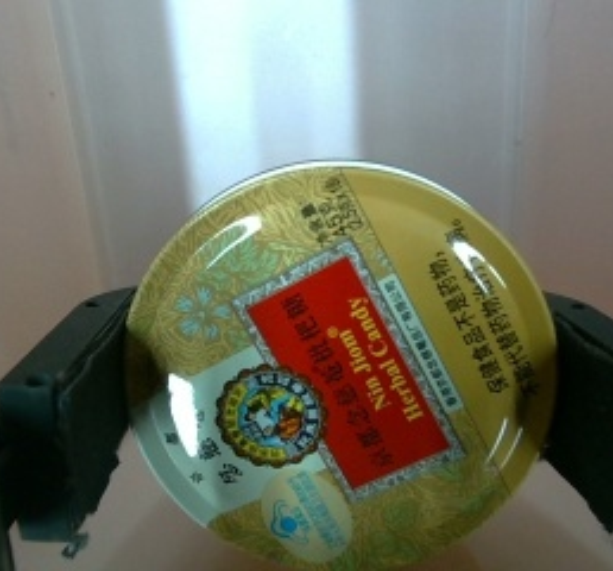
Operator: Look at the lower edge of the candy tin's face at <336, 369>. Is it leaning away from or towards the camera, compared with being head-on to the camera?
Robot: away from the camera
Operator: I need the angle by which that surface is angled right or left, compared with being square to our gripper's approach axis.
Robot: 5 deg left
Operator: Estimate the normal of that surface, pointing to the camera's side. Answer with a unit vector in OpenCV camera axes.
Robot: (-0.03, 0.21, -0.98)
